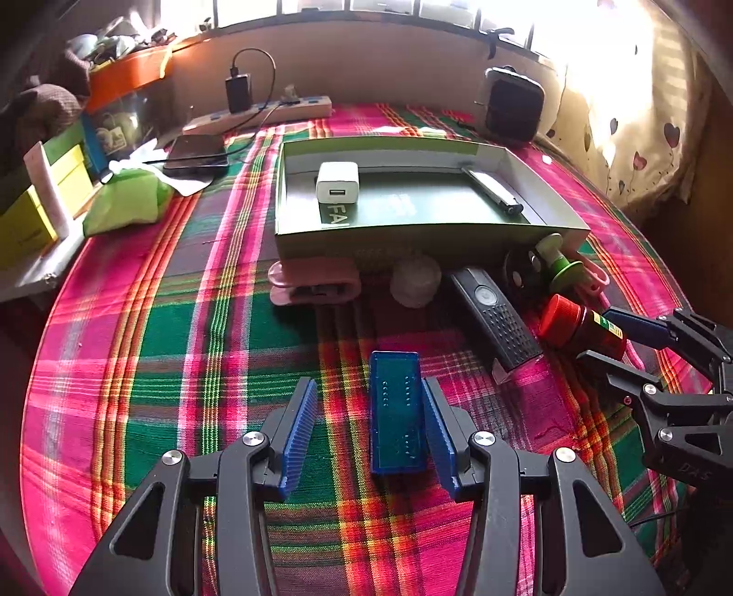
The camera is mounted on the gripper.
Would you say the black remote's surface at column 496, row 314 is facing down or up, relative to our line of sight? Up
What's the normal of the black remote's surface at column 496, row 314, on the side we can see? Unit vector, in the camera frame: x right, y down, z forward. x=0.05, y=-0.62, z=-0.78
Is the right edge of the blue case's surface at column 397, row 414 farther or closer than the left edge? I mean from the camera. Farther
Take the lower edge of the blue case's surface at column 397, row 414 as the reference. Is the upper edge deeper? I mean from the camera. Yes
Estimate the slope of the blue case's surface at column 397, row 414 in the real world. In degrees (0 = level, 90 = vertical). 7 deg
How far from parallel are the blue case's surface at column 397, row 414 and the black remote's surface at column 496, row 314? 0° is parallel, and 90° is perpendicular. 7 deg
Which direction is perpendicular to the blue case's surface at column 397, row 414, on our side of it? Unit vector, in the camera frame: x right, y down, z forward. x=0.07, y=-0.52, z=-0.85
